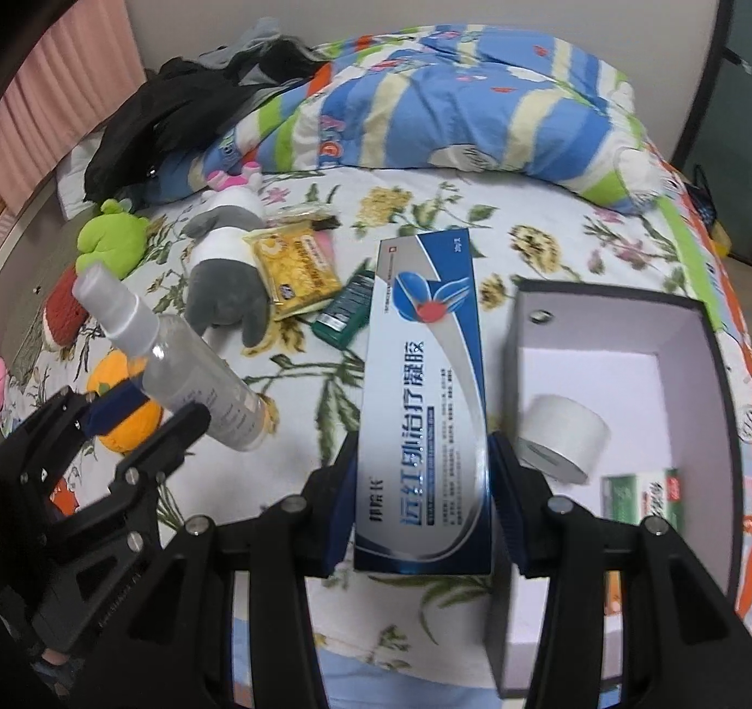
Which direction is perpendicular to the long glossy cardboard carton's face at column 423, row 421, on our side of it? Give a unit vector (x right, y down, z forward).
(-0.29, -0.47, -0.83)
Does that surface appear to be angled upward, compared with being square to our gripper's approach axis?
Yes
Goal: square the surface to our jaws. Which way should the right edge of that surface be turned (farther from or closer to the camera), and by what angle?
Turn it 9 deg farther from the camera
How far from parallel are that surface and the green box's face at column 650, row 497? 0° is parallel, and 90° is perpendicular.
6 deg
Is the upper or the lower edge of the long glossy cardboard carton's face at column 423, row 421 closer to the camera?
The lower edge
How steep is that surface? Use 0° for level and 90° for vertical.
6 deg
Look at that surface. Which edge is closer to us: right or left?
The right edge
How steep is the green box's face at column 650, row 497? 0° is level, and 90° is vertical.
1 deg
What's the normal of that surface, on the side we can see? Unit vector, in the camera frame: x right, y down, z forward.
(-0.19, -0.46, -0.87)
